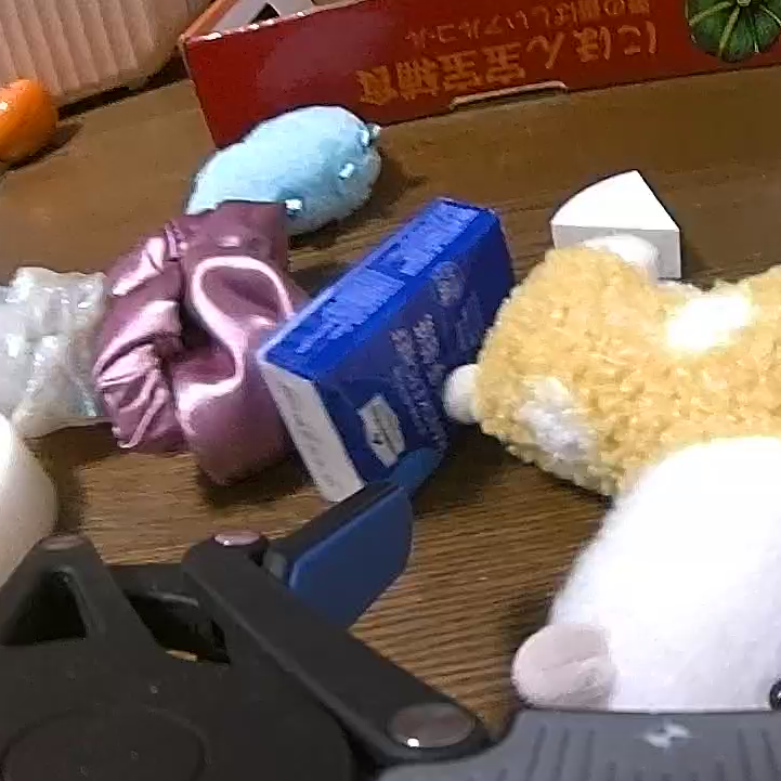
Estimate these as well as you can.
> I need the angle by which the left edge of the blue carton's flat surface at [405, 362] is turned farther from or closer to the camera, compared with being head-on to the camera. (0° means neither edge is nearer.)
closer by 48 degrees
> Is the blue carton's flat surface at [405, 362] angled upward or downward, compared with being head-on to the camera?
down
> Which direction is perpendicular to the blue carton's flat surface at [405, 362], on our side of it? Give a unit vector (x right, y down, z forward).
(0.71, 0.24, -0.66)
